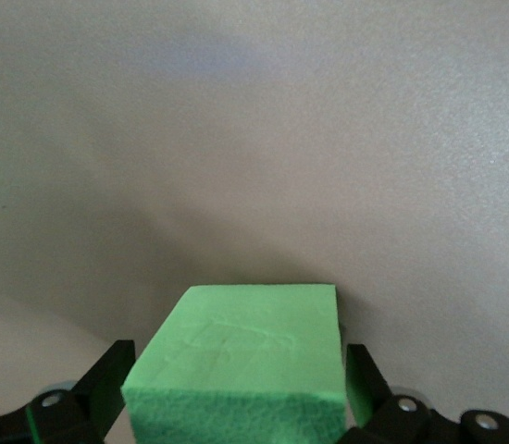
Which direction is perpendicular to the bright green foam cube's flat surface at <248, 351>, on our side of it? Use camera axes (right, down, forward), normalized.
(-0.09, -0.94, -0.34)
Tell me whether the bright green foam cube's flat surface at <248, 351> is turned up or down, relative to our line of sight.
Up
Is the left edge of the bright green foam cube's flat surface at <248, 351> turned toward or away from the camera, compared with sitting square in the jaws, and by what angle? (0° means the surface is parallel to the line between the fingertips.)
3 deg away from the camera
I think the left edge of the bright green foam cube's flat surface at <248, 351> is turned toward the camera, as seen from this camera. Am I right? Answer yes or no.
No
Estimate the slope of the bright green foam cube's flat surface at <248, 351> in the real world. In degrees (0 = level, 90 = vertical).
87 deg
